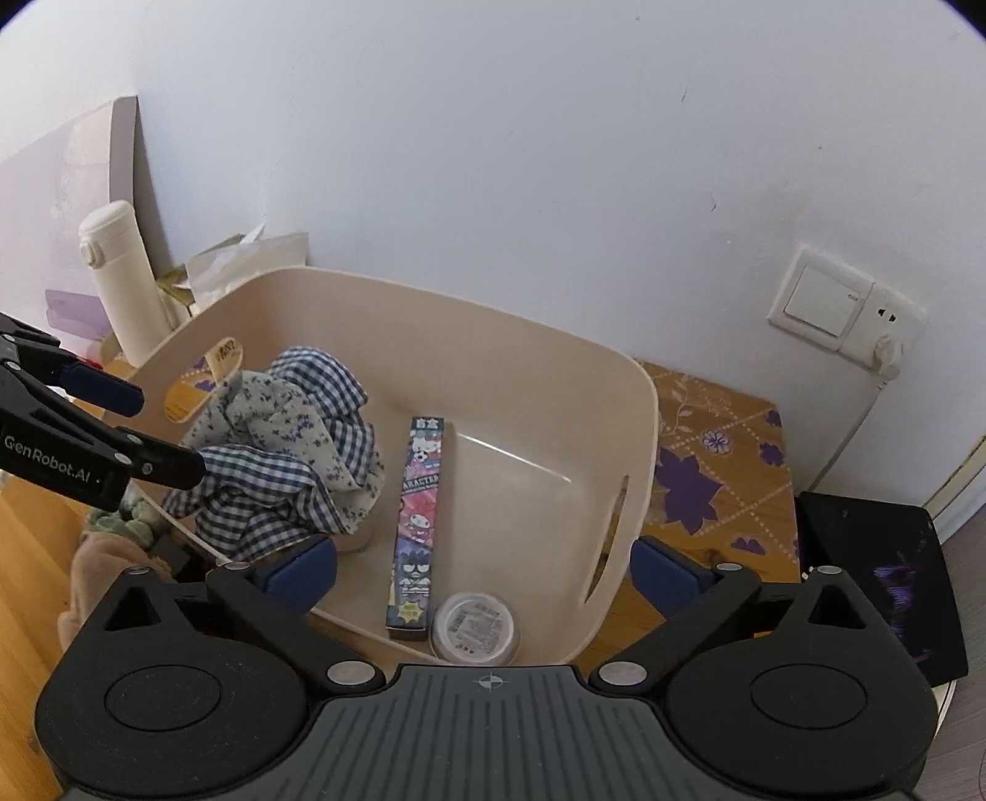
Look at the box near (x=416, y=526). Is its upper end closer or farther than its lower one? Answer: Farther
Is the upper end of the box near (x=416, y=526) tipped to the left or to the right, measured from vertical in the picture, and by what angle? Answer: To the right by 5°
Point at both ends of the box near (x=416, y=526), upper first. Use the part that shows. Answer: (x=428, y=416) and (x=408, y=636)
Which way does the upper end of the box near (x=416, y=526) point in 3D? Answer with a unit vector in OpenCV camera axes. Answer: [0.00, -0.74, 0.67]
